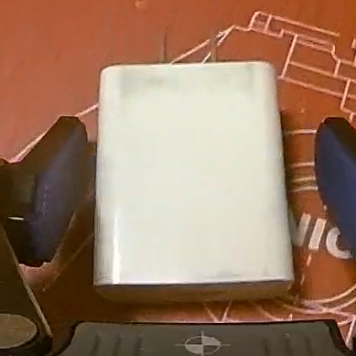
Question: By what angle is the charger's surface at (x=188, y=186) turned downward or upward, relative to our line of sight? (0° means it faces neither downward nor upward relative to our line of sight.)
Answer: 14 degrees up

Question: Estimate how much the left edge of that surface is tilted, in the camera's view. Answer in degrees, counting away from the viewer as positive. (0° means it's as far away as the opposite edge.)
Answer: 3

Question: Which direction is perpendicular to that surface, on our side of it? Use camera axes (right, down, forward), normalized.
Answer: x=-0.07, y=-0.25, z=-0.97

